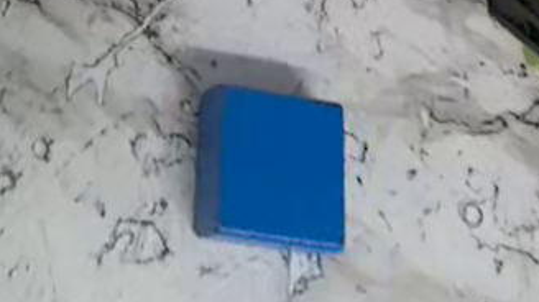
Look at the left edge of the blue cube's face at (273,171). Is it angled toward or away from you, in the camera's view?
toward
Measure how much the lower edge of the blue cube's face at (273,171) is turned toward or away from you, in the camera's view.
toward by 7 degrees
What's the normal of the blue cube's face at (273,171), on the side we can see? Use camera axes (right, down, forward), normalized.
(0.38, -0.12, -0.92)
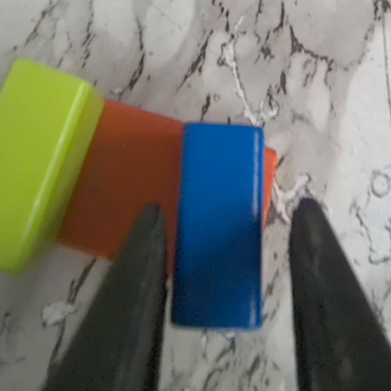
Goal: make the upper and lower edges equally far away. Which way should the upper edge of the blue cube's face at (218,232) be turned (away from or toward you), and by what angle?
turn it away from me by 4 degrees
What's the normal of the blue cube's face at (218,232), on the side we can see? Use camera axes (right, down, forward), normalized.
(-0.02, 0.01, -1.00)
